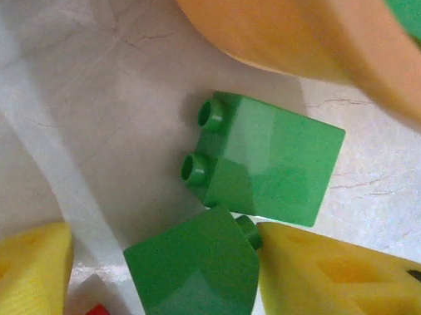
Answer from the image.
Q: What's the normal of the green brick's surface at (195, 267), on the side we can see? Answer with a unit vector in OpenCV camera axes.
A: [0.02, -0.57, -0.82]
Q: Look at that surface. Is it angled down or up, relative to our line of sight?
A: up
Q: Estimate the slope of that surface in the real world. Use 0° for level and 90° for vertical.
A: 55°
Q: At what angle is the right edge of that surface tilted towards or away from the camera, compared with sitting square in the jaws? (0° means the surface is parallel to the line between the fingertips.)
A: 5° towards
